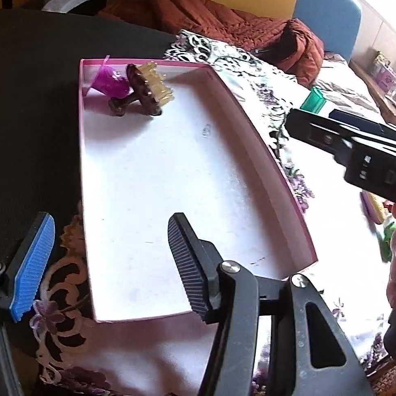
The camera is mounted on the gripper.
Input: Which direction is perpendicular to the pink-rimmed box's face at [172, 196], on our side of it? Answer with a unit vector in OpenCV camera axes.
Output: [0.34, -0.51, -0.79]
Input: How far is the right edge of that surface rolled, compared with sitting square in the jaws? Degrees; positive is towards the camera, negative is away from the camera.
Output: -3
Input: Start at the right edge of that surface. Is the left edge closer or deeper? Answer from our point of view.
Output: Closer
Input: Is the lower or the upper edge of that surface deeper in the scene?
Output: The upper edge
